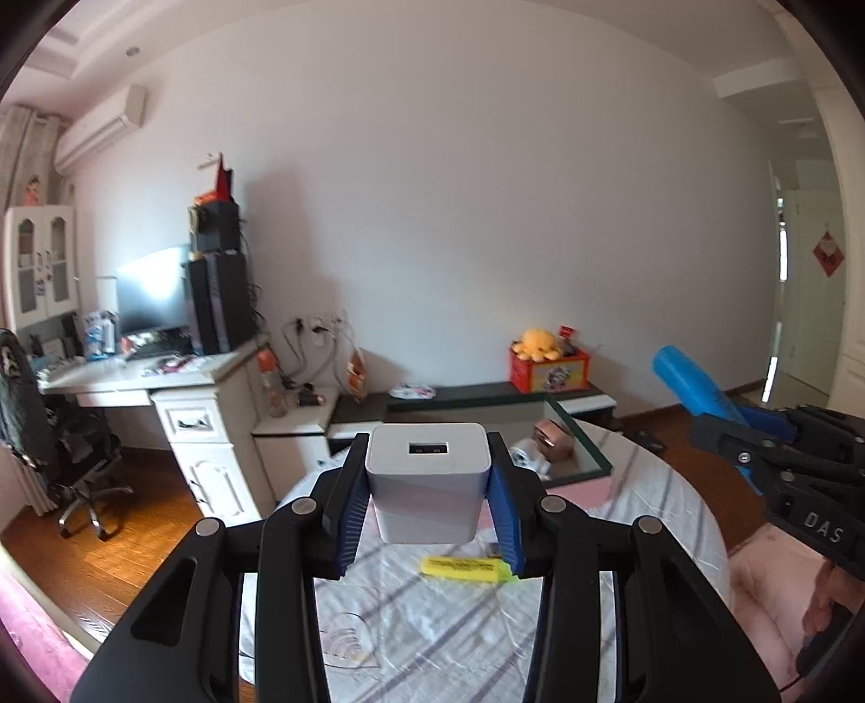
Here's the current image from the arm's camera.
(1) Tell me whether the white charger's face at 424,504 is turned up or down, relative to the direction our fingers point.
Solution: down
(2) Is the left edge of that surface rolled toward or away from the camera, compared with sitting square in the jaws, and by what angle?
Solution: away by 1°
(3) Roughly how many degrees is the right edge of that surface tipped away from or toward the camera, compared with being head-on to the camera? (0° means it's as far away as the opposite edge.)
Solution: 0°
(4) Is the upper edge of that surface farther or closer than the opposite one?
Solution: closer
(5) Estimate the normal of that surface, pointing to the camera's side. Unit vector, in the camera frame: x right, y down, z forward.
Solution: (0.02, 0.40, -0.92)
